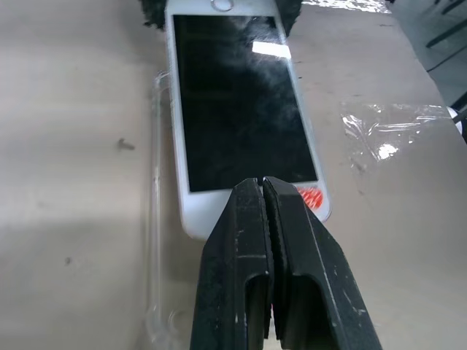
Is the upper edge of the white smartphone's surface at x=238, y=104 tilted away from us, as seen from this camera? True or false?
true

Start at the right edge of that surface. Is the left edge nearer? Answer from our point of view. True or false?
true

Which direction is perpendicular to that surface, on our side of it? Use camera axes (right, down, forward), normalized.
[0.17, -0.37, -0.91]

